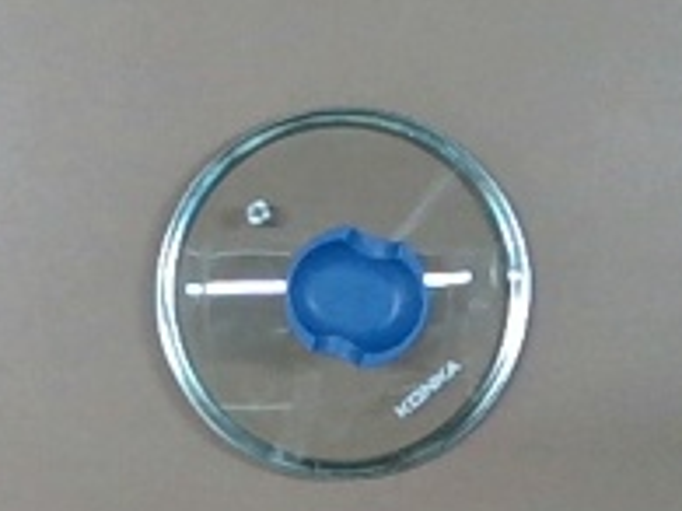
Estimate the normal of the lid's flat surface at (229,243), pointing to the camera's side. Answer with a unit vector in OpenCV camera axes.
x=0.10, y=-0.03, z=-0.99
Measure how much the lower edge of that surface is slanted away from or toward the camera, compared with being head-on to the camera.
Toward the camera by 2°.
